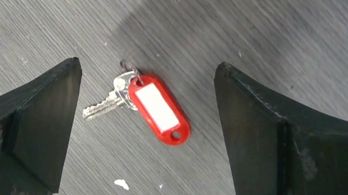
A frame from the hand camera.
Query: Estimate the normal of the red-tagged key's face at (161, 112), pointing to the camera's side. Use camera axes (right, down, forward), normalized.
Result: (-0.11, 0.43, -0.90)
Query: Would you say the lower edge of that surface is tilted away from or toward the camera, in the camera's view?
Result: away
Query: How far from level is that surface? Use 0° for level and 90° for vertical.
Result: 6 degrees
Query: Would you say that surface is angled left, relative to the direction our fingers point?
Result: yes
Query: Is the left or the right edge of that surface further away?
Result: left
